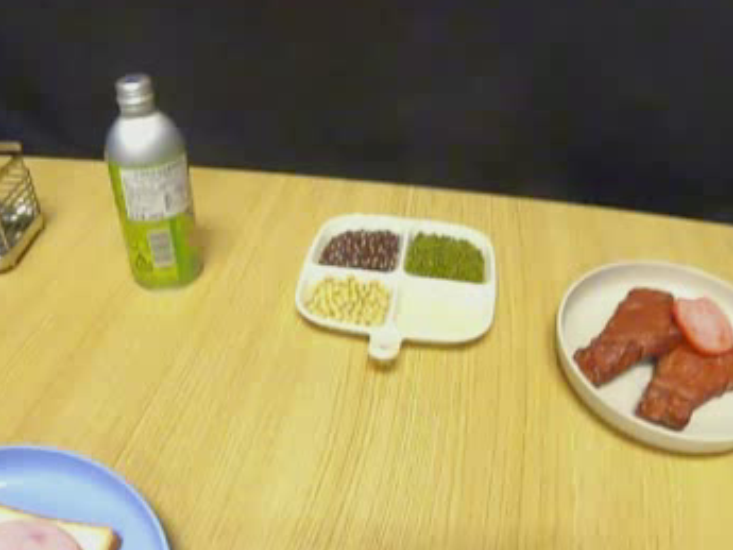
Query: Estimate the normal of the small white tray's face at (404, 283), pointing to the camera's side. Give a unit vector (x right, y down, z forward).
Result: (0.00, -0.75, -0.66)
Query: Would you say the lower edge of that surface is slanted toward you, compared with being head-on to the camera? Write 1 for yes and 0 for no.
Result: 1
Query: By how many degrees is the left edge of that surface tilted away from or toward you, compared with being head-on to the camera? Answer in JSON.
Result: {"direction": "toward", "degrees": 3}
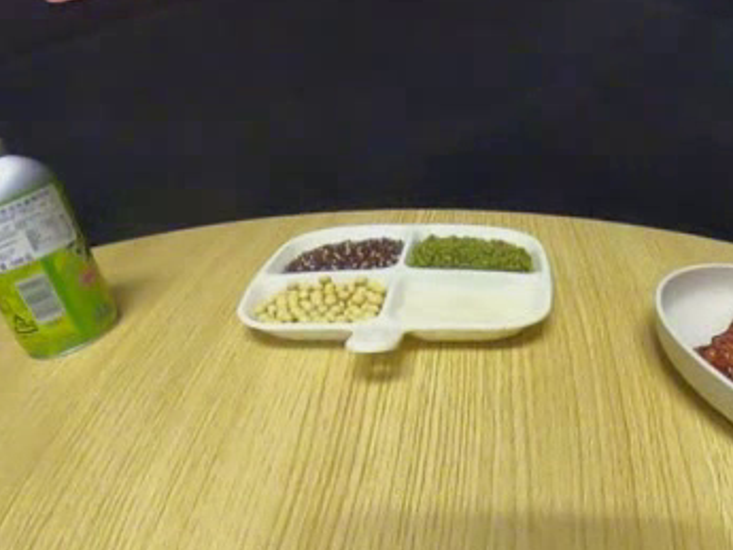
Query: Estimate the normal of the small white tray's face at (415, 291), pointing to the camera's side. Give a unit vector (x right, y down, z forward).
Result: (-0.15, -0.88, -0.46)
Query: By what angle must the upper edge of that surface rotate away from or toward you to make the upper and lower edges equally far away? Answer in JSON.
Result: {"turn": "toward", "degrees": 61}
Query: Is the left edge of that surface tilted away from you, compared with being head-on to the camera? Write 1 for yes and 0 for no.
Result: 1
